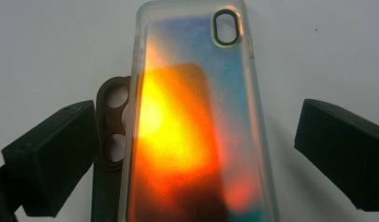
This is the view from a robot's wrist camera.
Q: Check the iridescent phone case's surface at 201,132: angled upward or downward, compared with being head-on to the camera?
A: upward
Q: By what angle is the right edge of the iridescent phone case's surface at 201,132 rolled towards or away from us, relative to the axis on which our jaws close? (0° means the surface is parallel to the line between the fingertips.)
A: towards us by 9 deg
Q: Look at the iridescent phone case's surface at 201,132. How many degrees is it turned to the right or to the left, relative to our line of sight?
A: to the left by 3 deg
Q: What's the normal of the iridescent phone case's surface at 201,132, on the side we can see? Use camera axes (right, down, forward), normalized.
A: (-0.11, -0.34, -0.93)
